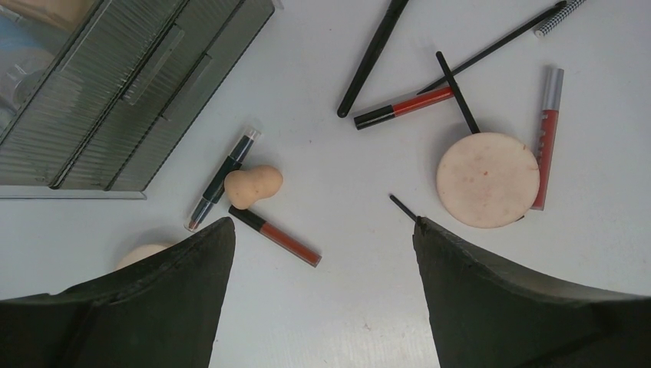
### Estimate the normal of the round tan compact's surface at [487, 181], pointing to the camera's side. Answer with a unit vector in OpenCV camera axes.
x=-0.22, y=0.11, z=-0.97

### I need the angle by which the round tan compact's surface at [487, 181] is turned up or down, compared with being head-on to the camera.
Down by 6 degrees.

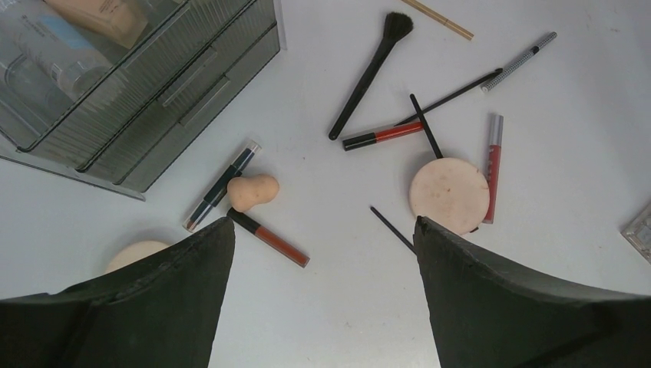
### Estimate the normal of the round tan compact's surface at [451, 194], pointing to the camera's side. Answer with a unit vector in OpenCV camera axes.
x=-0.09, y=-0.05, z=-1.00

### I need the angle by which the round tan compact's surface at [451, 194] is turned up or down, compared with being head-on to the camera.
Up by 1 degree.

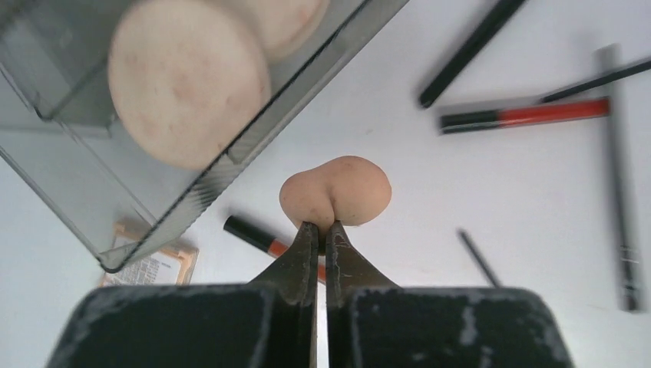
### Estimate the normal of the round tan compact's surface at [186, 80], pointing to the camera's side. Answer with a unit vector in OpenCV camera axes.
x=-0.19, y=0.26, z=-0.95

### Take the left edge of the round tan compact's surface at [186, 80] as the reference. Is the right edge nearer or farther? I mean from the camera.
Nearer.

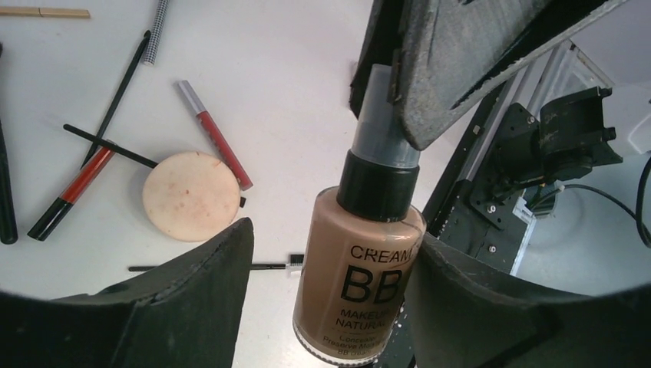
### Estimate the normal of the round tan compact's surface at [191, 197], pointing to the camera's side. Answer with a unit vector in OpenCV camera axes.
x=0.34, y=-0.01, z=-0.94

